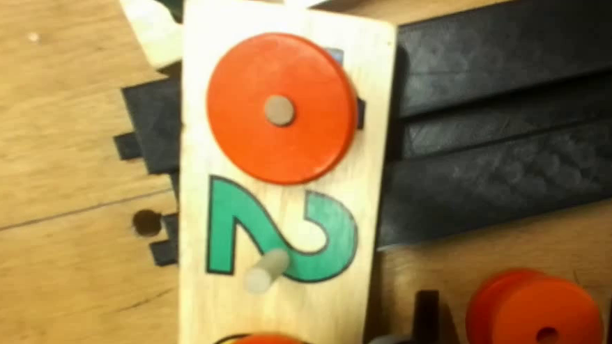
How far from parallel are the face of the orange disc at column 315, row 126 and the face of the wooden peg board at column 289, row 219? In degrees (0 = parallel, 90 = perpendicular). 1°
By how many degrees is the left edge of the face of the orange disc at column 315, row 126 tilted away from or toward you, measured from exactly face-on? 7° away
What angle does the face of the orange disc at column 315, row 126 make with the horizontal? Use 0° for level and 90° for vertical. 5°
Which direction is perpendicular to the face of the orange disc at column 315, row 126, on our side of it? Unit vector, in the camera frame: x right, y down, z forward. (-0.13, 0.06, -0.99)
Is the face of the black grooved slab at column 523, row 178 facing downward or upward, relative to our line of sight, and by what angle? 1° down
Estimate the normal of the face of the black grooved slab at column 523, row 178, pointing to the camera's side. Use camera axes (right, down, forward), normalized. (-0.21, 0.01, -0.98)
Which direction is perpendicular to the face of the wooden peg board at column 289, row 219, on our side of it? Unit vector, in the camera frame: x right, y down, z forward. (-0.14, 0.07, -0.99)
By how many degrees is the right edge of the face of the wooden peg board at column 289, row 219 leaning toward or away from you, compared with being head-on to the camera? 10° toward
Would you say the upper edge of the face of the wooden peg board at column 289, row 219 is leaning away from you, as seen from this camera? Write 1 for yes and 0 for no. 0
